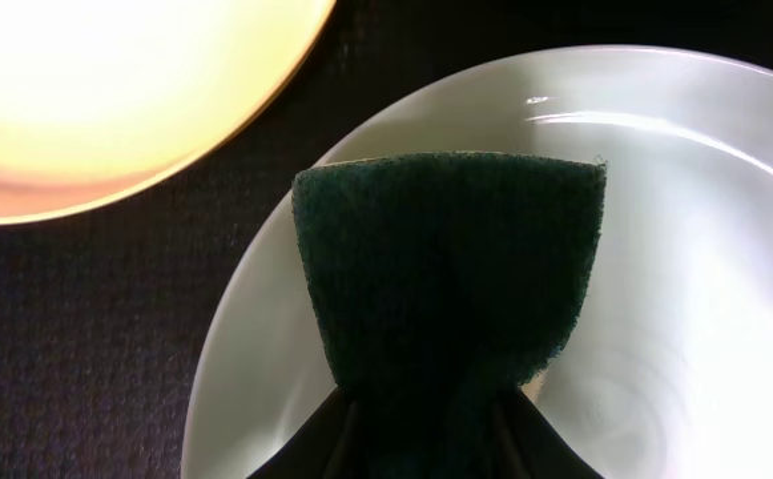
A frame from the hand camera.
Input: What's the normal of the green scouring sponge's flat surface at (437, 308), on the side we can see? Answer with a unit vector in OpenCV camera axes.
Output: x=-0.04, y=0.23, z=-0.97
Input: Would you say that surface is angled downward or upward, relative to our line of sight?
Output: Downward.
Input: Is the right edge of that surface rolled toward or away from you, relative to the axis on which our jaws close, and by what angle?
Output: Away from me by 3°.
